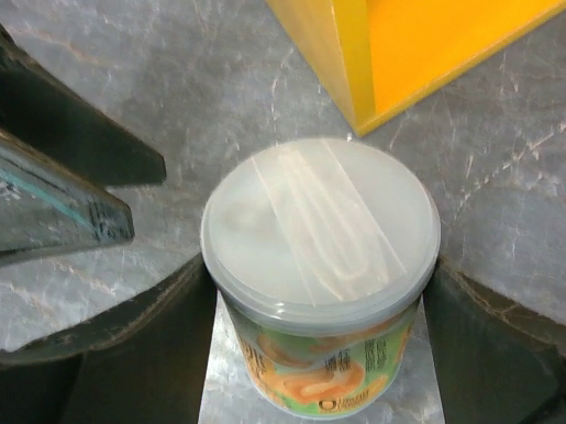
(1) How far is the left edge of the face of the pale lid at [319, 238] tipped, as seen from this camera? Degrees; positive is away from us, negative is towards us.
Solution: 4
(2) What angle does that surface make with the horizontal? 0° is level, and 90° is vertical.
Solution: 28 degrees
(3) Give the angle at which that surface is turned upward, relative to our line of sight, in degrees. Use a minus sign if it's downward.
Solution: 36
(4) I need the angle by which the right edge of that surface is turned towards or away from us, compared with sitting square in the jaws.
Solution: 3 degrees towards us
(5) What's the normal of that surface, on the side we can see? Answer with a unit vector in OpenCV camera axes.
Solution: (-0.12, -0.64, -0.76)
